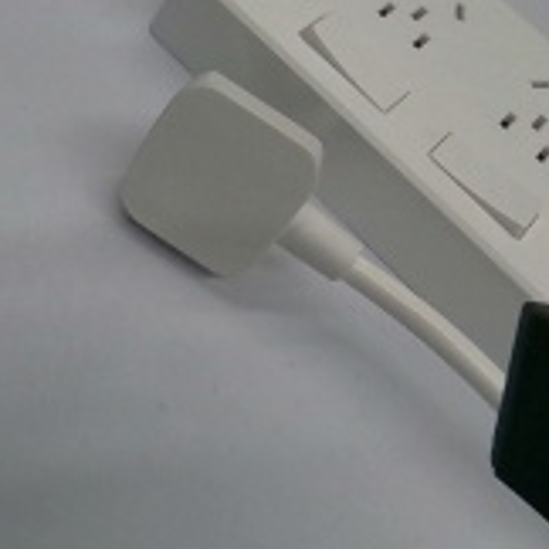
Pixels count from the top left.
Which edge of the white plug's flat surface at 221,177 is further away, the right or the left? left
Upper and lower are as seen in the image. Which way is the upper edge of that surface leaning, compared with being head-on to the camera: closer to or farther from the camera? closer
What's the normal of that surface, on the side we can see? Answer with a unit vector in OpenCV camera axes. [-0.10, 0.44, -0.89]
